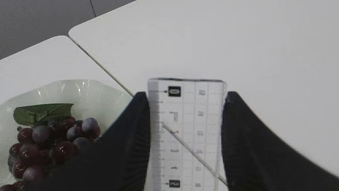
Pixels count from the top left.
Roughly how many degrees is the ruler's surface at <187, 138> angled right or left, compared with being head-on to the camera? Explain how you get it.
Normal (right, down, forward): [-0.08, 0.58, -0.81]
Result: 2 degrees left
